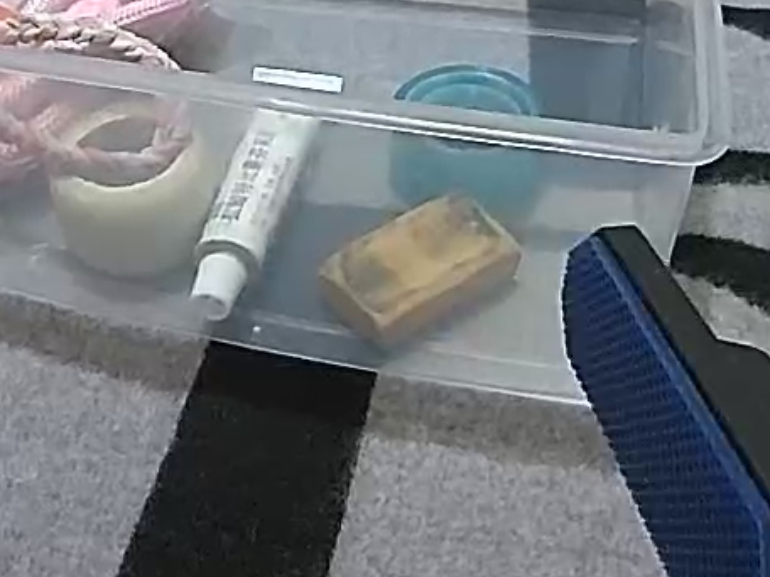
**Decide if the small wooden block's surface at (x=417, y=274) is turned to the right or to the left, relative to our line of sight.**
Left.

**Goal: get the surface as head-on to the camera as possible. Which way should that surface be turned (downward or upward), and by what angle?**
Turn it 47 deg up.

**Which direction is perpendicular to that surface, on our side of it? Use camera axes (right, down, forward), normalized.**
[-0.21, 0.72, -0.66]

